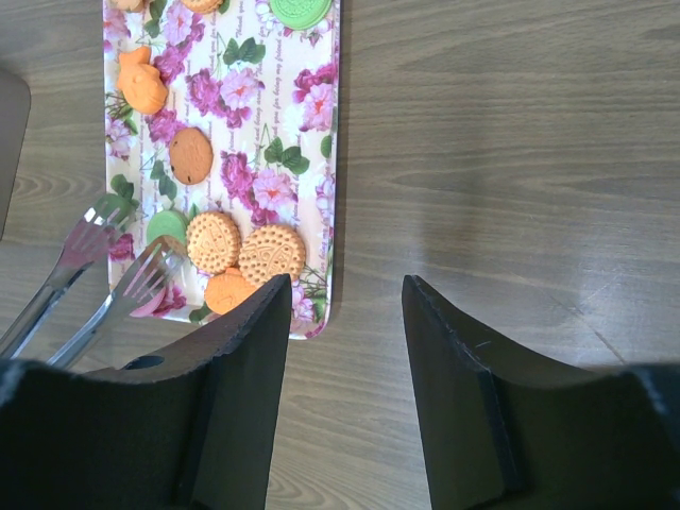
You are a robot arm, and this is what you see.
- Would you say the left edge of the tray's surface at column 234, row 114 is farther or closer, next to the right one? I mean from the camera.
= farther
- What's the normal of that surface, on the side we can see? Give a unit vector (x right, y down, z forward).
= [-0.39, 0.07, -0.92]
